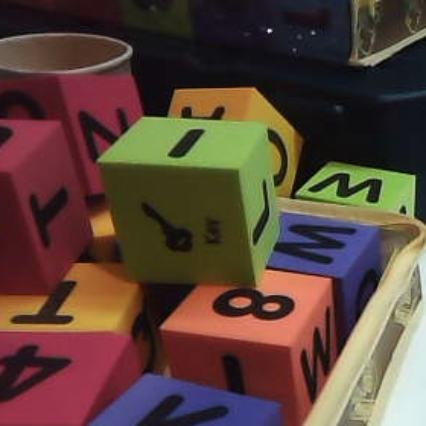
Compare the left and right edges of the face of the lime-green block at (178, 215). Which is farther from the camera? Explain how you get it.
Normal (right, down, forward): x=-0.31, y=0.46, z=-0.83
Result: the left edge
